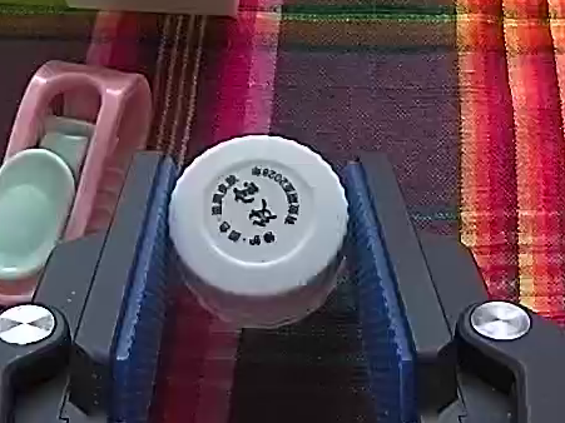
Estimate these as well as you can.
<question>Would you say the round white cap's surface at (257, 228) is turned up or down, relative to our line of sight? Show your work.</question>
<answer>Normal (right, down, forward): (-0.05, -0.29, -0.96)
Result: Up.</answer>
